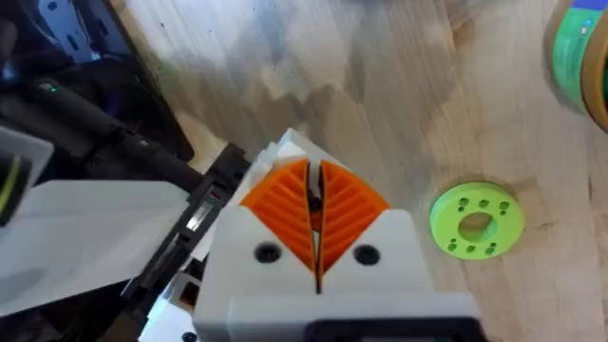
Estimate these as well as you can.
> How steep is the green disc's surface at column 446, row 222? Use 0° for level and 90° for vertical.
1 degree
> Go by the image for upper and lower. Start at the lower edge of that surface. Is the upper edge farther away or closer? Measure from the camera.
Closer
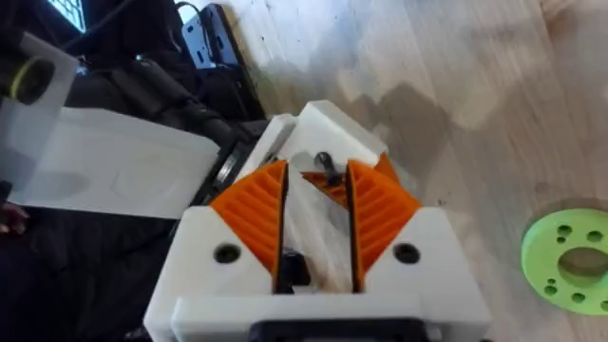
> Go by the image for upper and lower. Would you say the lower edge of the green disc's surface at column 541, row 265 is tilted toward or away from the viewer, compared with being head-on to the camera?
Away from the viewer
